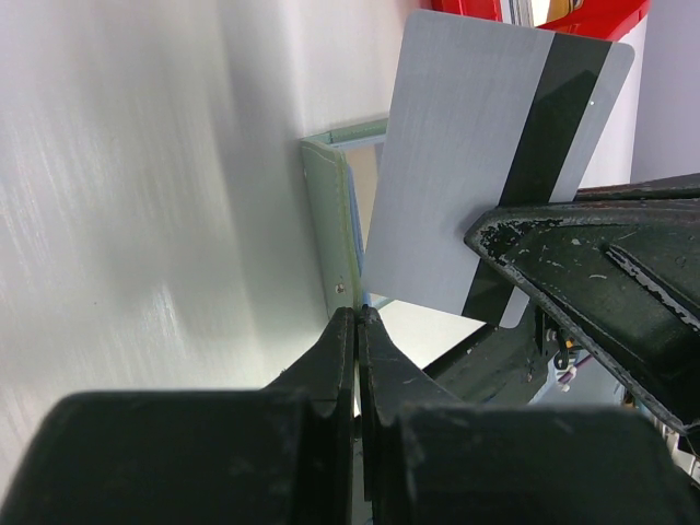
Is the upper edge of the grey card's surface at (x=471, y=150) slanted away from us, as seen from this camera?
No.
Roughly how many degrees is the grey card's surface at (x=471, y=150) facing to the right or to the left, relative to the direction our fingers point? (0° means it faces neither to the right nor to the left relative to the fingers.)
9 deg left.
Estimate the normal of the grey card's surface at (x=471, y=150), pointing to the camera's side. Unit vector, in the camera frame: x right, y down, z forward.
x=-0.18, y=0.47, z=-0.87
